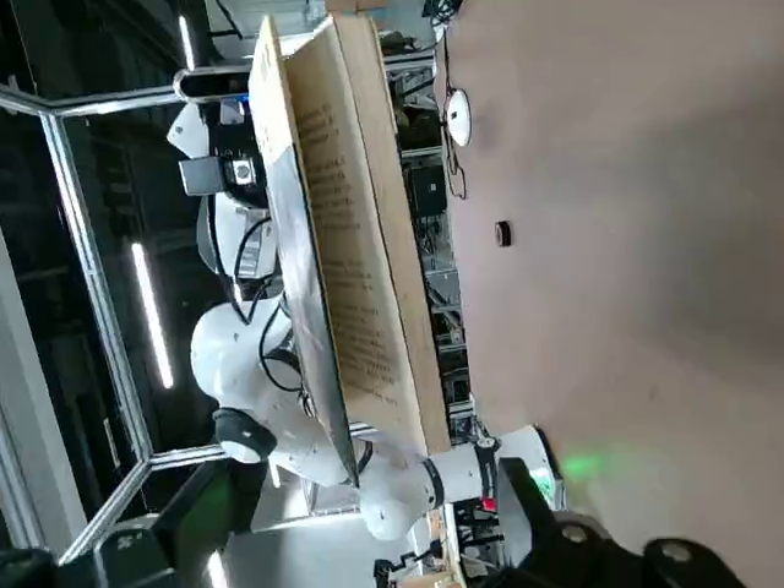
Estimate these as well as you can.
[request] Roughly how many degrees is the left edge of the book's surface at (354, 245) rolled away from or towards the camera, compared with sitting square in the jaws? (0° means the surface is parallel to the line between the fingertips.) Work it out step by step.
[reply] Normal (right, down, forward): (-0.85, 0.27, -0.46)
Line between the fingertips: (1.00, -0.01, -0.01)
Result: Away by 58 degrees.
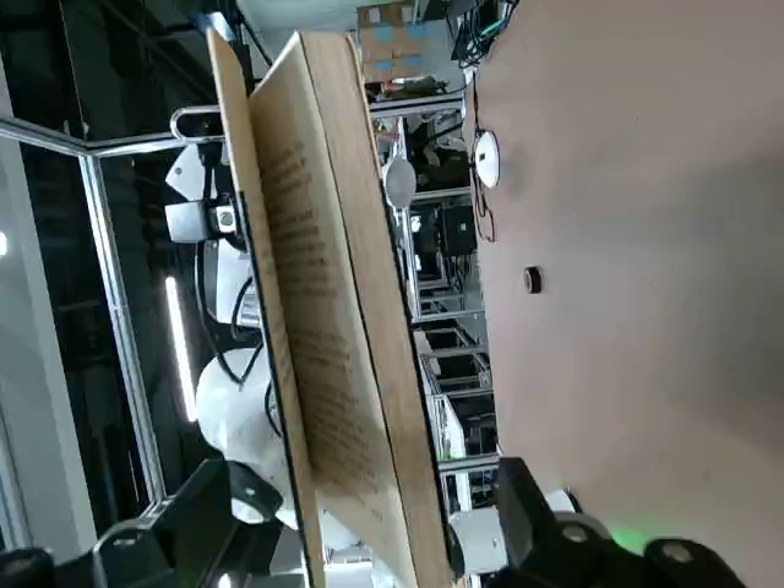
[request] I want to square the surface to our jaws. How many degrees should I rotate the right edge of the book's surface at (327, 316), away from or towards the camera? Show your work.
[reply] Normal (right, down, forward): (-0.80, 0.23, -0.55)
Line between the fingertips: (1.00, -0.01, -0.01)
Result: Turn it away from the camera by 53 degrees.
